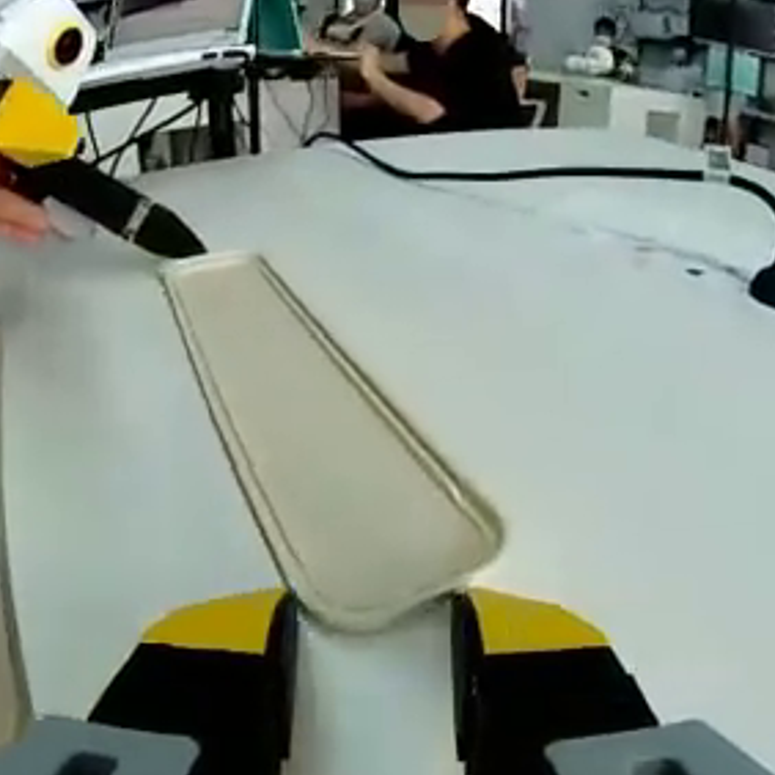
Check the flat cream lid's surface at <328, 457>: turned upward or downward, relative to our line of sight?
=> up
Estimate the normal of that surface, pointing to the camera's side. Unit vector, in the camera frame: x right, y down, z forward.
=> [0.00, -0.84, -0.55]
